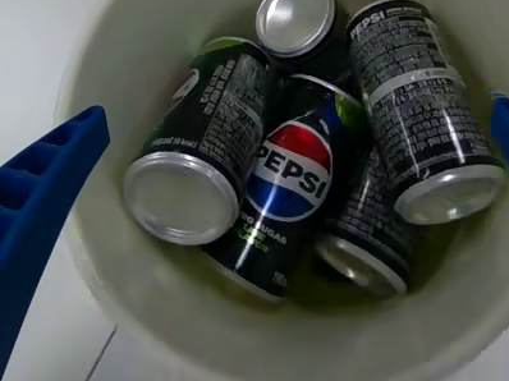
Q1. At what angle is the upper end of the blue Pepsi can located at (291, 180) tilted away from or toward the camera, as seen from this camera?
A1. 7 deg away

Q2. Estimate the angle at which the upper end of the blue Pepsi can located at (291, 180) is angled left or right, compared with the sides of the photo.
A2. 22 deg right

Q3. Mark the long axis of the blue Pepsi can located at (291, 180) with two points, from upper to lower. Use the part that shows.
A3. (329, 84) and (247, 290)

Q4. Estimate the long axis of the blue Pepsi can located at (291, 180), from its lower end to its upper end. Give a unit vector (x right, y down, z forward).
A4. x=0.40, y=-0.91, z=0.08

